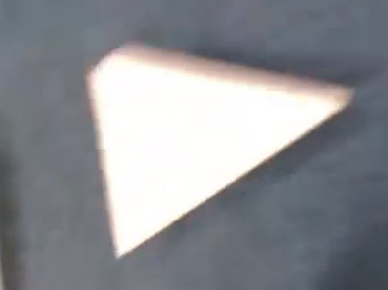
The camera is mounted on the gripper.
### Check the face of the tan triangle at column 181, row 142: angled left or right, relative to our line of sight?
Left.

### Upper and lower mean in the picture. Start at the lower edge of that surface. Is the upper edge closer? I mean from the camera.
Yes.

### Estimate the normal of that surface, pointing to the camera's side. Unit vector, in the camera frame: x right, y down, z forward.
(-0.42, 0.46, -0.79)

